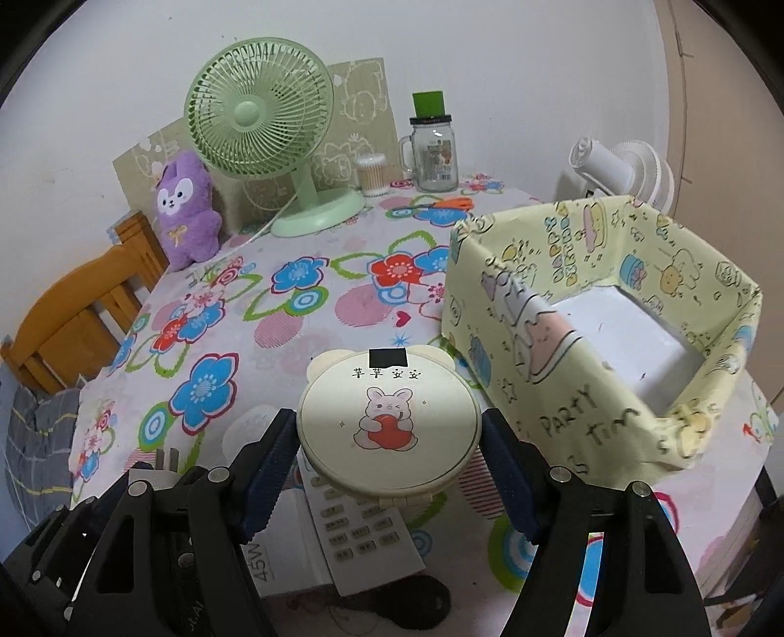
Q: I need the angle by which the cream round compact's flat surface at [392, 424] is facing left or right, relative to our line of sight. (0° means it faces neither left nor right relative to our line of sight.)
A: Right by 2 degrees.
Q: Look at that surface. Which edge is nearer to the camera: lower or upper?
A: Lower.
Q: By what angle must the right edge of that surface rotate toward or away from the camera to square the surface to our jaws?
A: Turn it toward the camera by 1 degree.
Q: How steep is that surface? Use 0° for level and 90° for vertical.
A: 12 degrees.
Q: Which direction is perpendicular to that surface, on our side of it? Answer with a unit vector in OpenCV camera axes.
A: (0.02, -0.82, -0.57)
